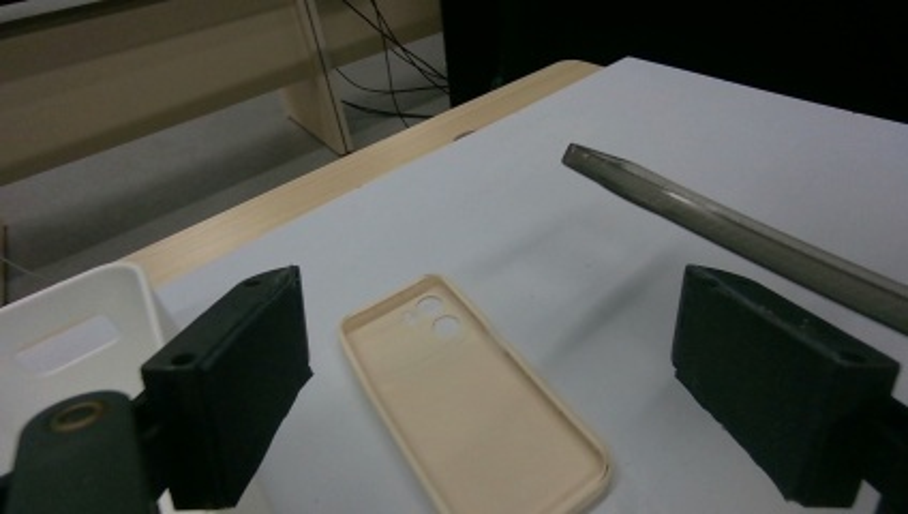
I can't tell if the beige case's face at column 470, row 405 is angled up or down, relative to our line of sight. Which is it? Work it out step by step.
Normal (right, down, forward): [-0.10, -0.74, -0.67]
Result: up
